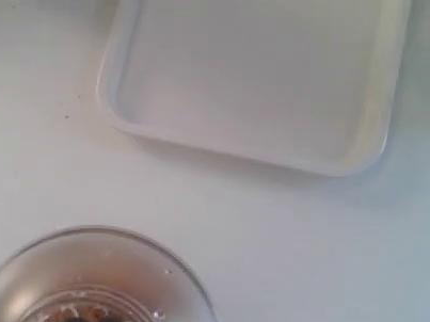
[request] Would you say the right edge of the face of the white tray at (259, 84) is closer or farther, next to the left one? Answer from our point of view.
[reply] farther
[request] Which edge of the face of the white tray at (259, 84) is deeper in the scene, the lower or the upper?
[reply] upper
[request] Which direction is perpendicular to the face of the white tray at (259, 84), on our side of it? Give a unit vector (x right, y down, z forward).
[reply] [0.13, -0.30, -0.95]
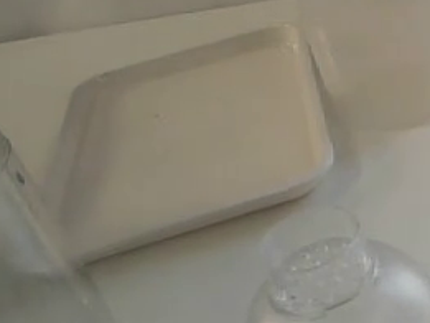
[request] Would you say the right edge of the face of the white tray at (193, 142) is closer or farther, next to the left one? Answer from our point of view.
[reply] closer
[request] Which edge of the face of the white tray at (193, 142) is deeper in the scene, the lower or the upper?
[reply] upper
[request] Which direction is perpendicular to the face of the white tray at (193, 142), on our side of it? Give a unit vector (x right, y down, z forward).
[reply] [-0.34, -0.81, -0.47]
